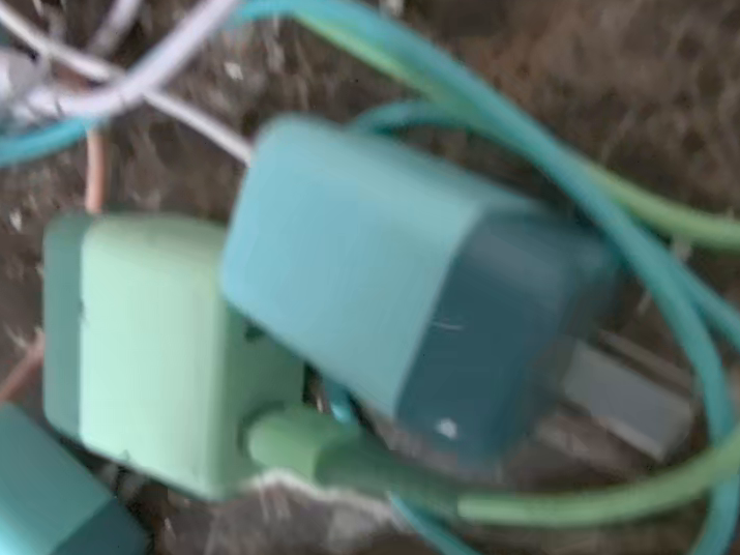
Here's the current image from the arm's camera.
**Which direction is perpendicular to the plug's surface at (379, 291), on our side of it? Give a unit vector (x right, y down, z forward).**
(-0.48, 0.06, -0.88)

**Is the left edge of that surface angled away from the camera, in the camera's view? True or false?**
True

